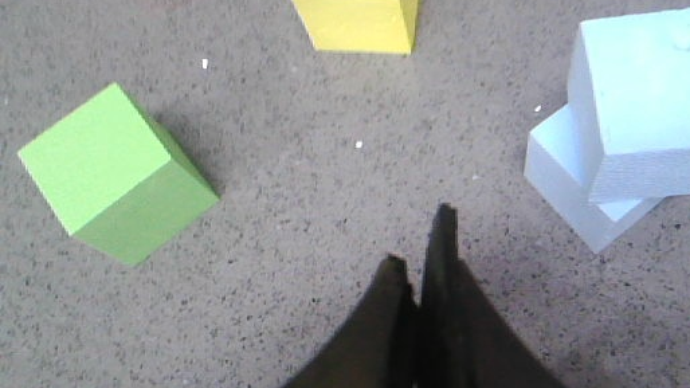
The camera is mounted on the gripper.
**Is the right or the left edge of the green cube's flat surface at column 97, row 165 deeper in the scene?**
Left.

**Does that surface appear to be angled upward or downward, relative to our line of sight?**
Up.

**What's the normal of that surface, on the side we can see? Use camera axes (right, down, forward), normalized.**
[-0.22, -0.32, -0.92]

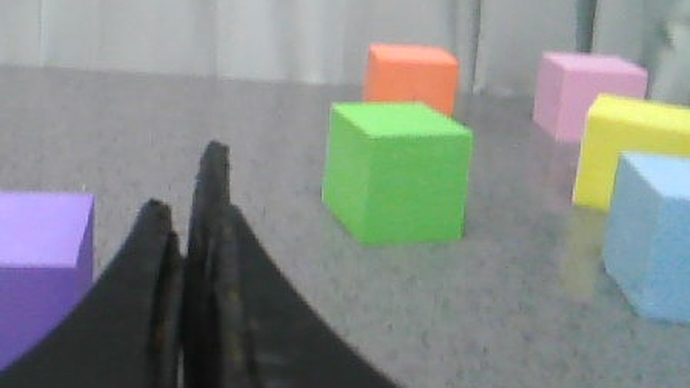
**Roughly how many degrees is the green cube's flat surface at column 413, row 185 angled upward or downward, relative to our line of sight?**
Down by 23 deg.

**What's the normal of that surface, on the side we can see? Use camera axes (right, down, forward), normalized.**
[0.37, 0.36, -0.86]

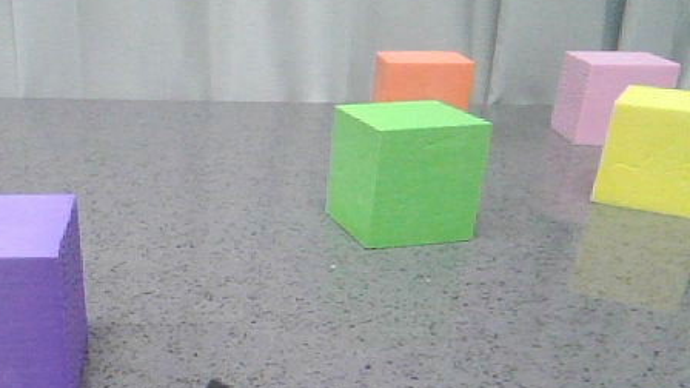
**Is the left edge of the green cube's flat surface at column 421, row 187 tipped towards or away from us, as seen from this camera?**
Towards.

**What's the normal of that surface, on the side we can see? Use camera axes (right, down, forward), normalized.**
[0.37, 0.31, -0.88]

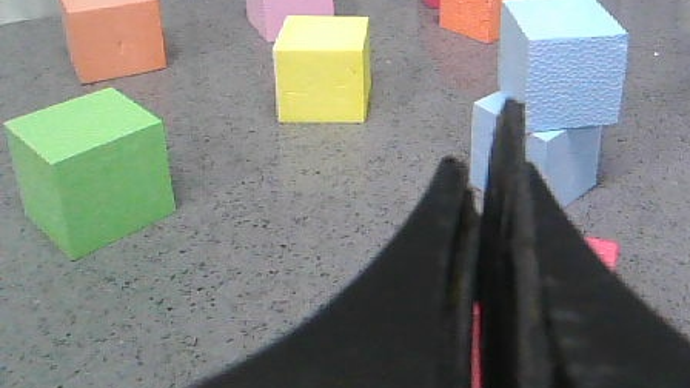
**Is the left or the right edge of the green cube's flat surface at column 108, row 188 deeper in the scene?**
Right.

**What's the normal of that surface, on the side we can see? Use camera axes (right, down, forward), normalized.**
[0.64, 0.41, -0.64]

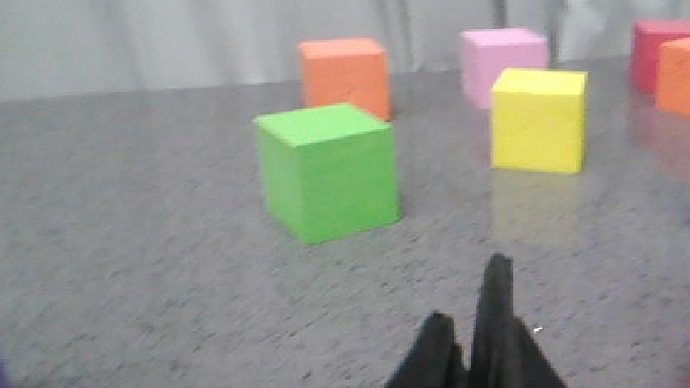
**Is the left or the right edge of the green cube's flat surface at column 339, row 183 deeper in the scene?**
Right.

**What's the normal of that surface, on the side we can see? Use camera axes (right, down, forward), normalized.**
[0.42, 0.32, -0.85]

